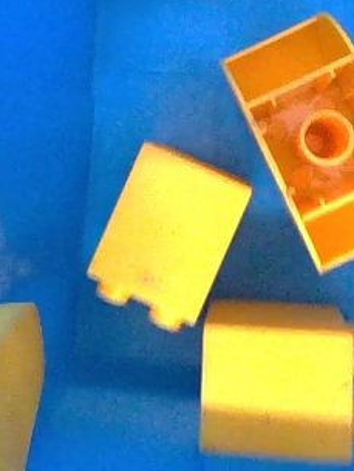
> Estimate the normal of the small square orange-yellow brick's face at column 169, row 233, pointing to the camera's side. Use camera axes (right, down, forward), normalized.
x=-0.14, y=0.12, z=-0.98
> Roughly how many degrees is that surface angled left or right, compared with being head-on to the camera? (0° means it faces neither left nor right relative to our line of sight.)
9° left
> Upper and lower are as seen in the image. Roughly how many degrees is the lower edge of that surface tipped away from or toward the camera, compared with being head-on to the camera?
7° away
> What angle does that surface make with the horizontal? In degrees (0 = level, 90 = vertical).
1°
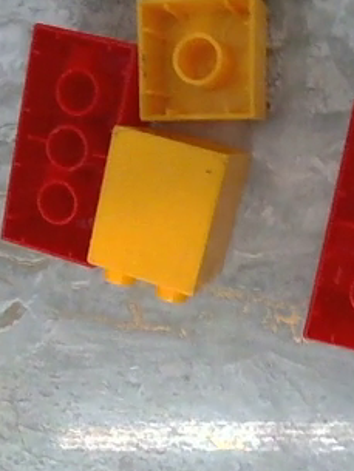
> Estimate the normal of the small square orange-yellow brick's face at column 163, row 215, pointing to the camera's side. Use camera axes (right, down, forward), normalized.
x=-0.30, y=0.15, z=-0.94
